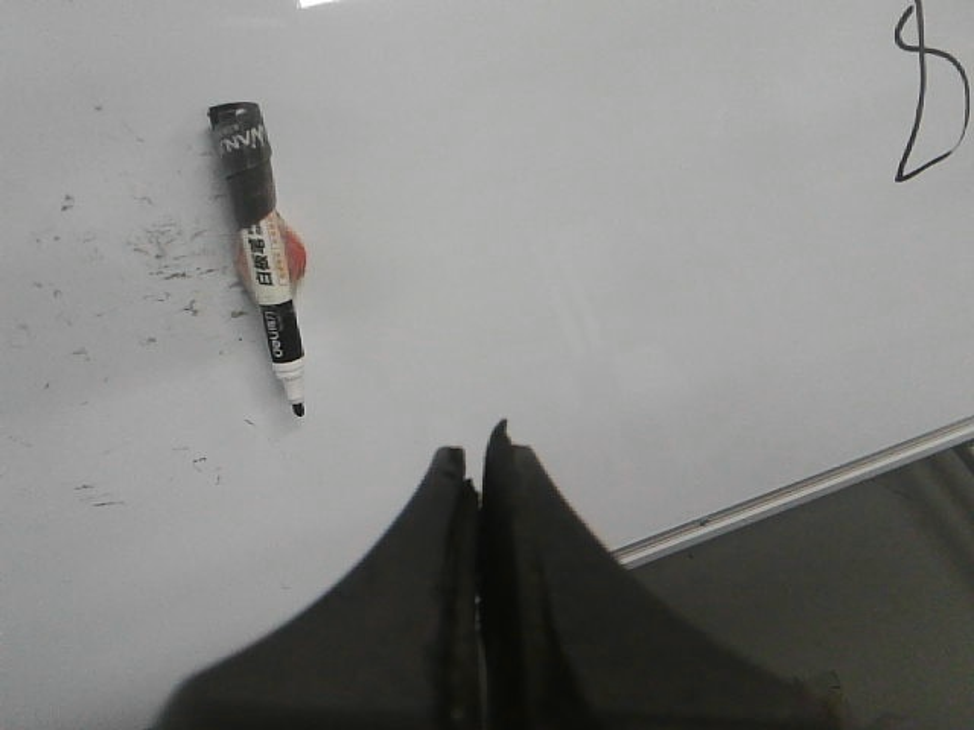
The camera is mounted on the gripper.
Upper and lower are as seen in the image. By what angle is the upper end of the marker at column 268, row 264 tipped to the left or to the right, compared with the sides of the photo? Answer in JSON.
{"direction": "left", "degrees": 13}
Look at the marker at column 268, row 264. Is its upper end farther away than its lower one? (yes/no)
no
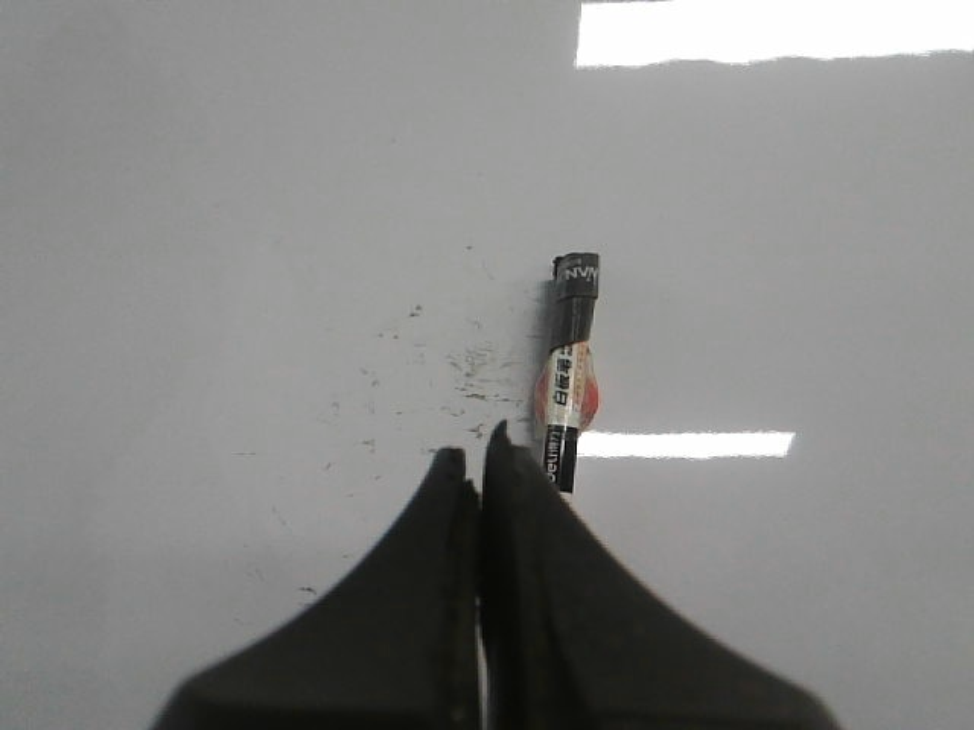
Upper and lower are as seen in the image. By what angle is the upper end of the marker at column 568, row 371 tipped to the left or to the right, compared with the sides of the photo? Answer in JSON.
{"direction": "right", "degrees": 6}
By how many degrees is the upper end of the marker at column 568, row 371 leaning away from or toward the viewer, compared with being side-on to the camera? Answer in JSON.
{"direction": "away", "degrees": 8}
